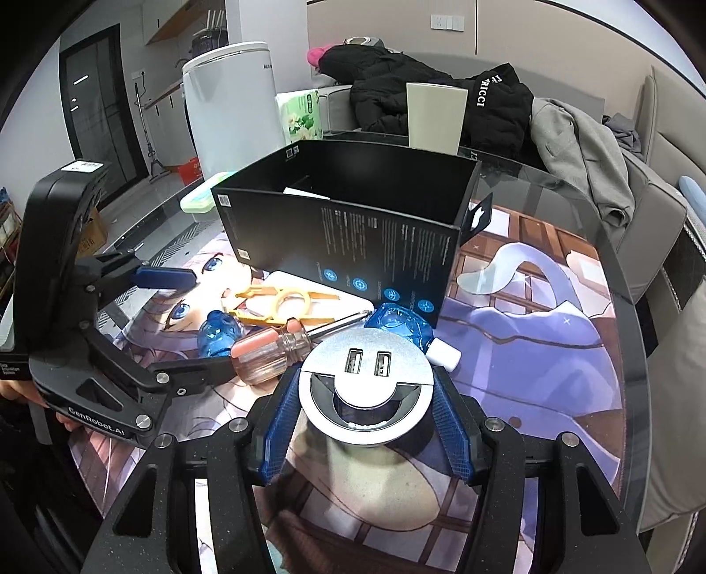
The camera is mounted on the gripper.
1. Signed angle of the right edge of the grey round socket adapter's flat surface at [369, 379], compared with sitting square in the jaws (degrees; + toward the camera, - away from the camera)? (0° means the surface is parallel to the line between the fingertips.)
3
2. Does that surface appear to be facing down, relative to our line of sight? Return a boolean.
False
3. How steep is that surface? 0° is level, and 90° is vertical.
5 degrees
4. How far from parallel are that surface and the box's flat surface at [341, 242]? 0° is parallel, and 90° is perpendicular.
86 degrees
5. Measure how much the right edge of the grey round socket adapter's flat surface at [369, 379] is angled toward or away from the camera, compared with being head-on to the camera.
Toward by 2 degrees
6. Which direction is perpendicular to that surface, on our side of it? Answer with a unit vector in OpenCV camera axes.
(-0.08, -0.77, -0.63)
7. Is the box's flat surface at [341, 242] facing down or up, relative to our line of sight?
Down
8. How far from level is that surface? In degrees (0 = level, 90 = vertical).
90 degrees
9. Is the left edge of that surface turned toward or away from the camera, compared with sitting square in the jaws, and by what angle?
Away by 26 degrees
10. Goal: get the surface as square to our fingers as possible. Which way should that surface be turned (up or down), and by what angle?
Turn it up by 35 degrees
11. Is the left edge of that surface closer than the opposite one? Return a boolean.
False
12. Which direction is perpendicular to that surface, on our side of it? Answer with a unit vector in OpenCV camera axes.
(-0.46, 0.64, -0.61)
